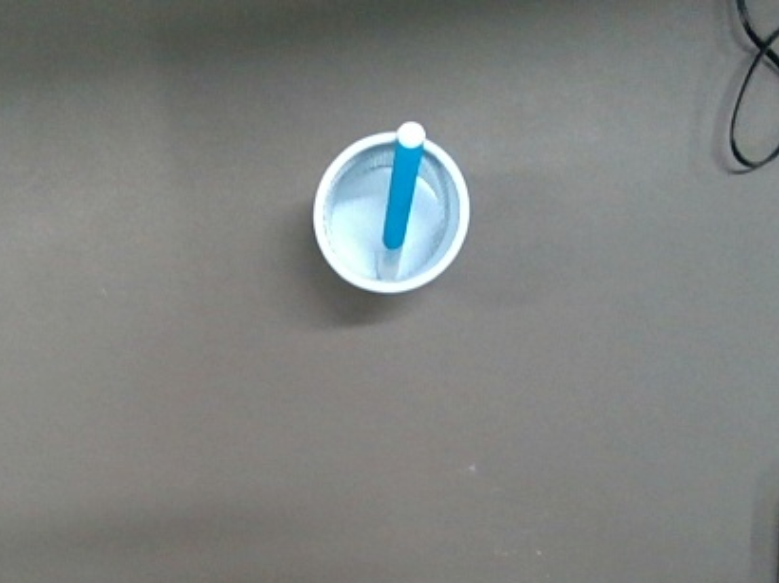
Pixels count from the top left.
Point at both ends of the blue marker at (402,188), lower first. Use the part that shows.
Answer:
(391,250) and (413,122)
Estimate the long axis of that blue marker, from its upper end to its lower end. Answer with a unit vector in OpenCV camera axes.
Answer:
[-0.09, 0.53, 0.84]
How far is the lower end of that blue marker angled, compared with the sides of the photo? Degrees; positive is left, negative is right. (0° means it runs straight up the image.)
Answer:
10
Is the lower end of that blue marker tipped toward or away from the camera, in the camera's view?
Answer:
away
